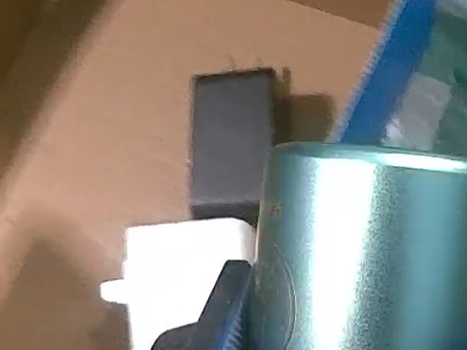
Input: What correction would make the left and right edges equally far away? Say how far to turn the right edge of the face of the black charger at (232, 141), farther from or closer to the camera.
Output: Turn it 18° farther from the camera
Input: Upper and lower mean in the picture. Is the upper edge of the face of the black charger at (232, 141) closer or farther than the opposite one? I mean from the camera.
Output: Farther
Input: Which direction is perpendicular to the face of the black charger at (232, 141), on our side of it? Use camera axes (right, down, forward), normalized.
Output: (-0.30, -0.25, -0.92)
